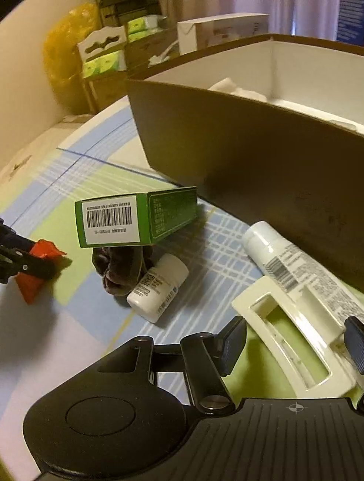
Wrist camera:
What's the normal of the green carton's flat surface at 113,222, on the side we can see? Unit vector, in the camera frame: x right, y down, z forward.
[-0.29, 0.22, -0.93]
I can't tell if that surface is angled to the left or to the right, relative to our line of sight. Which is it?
to the left
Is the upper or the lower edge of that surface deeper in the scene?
the lower edge
